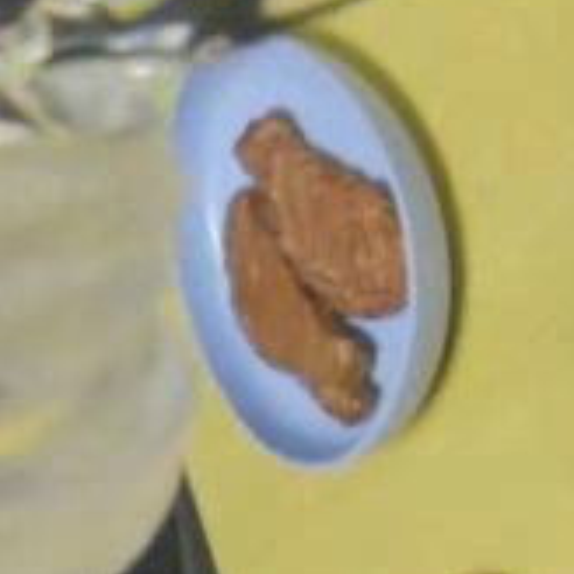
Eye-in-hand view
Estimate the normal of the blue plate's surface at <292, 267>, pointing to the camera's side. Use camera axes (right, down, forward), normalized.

[-0.84, 0.07, -0.54]

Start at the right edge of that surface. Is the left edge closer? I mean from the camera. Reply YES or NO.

NO

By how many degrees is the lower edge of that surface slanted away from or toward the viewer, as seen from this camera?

7° away.

